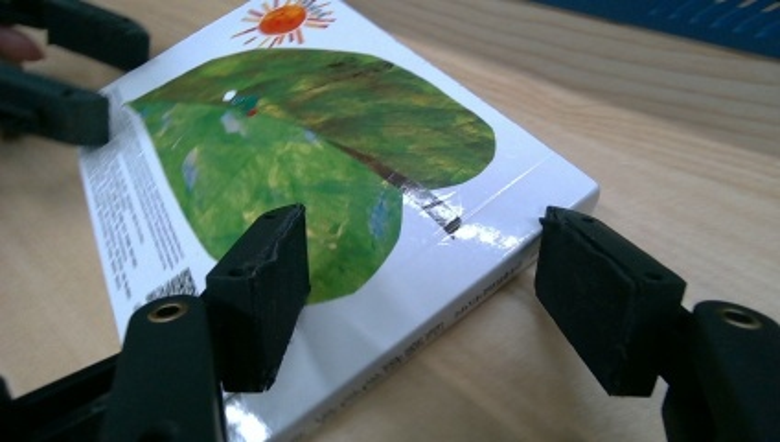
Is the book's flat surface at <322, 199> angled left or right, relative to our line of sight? left
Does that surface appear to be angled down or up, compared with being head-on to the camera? up
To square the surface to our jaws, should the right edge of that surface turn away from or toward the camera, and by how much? turn it away from the camera by 12°
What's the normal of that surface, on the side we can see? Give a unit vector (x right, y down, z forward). [-0.20, -0.51, -0.84]
